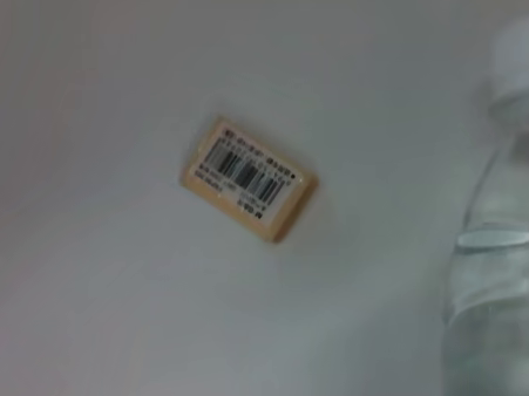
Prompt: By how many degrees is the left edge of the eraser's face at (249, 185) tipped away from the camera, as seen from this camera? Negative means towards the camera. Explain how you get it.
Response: Normal (right, down, forward): x=-0.22, y=-0.10, z=-0.97
Result: 14

